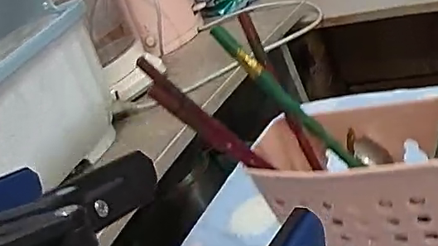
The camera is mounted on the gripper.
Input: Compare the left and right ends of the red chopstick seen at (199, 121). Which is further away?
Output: Right.
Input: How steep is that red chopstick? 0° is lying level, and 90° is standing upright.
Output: 67 degrees.
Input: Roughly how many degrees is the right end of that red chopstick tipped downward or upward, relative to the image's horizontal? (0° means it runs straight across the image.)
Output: 39 degrees down.
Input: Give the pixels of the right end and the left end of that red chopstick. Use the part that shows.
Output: (268, 173) and (134, 65)
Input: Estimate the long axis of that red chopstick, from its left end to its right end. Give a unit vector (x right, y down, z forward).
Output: x=0.76, y=0.57, z=0.30
